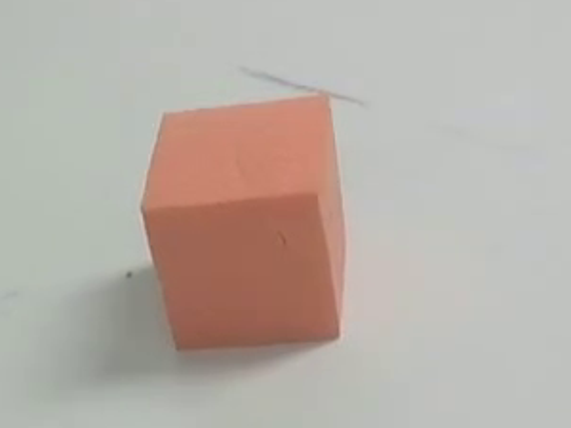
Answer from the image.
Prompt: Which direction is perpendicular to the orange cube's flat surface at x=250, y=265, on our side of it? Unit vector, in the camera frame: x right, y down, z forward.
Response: x=-0.07, y=0.61, z=-0.79

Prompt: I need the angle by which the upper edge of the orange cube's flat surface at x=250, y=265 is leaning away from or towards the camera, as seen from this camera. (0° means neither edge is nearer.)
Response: 40° towards

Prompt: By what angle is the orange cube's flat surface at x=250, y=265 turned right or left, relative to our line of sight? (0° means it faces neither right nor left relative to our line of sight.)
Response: 6° left

